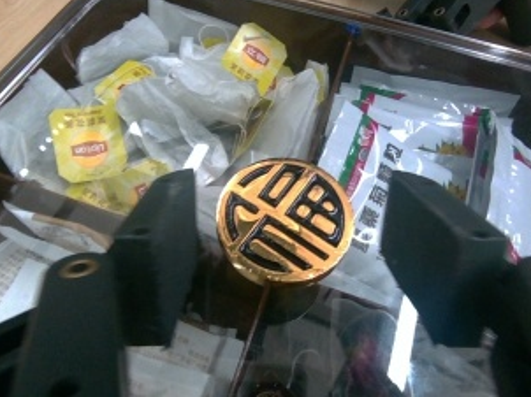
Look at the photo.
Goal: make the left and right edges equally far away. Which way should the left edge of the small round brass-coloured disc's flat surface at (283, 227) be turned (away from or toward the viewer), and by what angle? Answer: Turn it away from the viewer by 6 degrees.
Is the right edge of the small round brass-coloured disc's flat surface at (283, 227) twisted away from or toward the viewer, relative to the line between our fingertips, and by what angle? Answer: Away by 2 degrees.
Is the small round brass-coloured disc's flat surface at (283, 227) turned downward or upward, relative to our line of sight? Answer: Up.
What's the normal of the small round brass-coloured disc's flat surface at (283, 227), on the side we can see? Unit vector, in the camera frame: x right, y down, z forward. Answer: x=0.05, y=-0.44, z=-0.90
